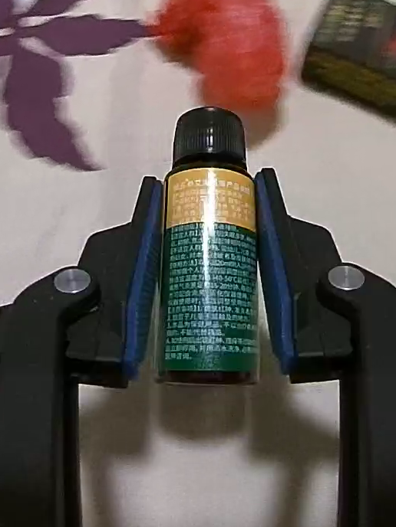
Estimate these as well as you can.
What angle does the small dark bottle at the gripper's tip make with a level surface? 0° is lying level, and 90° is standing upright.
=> 4 degrees
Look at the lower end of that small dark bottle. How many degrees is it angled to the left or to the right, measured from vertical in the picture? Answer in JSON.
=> {"direction": "left", "degrees": 4}
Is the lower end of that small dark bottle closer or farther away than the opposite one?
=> closer
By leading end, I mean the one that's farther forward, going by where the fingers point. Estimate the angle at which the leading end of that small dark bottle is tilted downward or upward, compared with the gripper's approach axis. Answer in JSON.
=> {"direction": "up", "degrees": 34}
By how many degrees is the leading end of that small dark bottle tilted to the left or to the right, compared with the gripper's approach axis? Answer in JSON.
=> {"direction": "right", "degrees": 4}
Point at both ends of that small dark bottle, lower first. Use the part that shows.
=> [201, 384] and [218, 107]
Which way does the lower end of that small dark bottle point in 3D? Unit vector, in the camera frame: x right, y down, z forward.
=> [-0.07, 0.95, -0.30]
